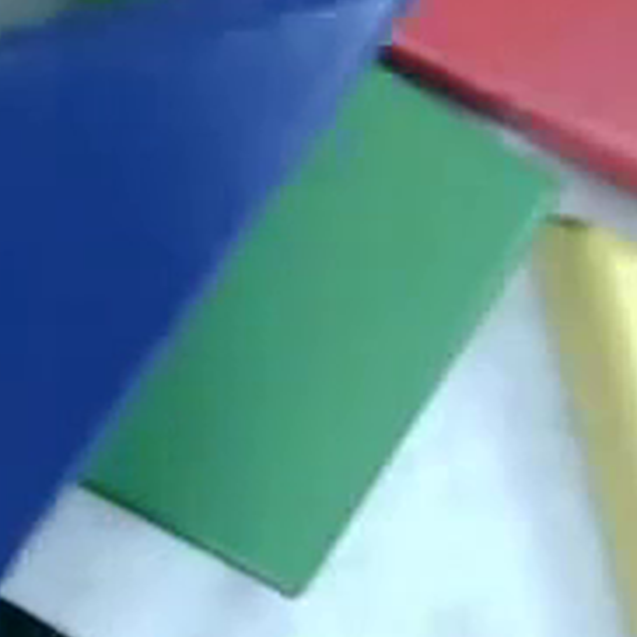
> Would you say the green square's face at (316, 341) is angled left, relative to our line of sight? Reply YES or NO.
NO
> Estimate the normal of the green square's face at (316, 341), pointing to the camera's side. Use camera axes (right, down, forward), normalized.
[0.31, 0.12, -0.94]
